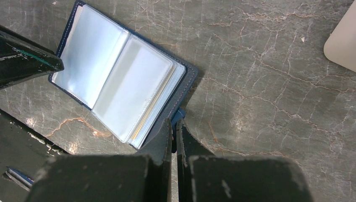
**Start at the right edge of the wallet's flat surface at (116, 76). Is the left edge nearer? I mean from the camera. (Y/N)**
N

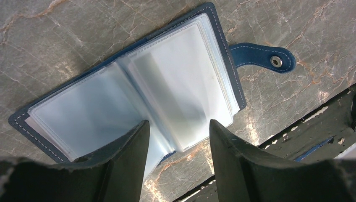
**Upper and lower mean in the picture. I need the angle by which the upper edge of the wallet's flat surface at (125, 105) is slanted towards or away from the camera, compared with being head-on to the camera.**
22° towards the camera

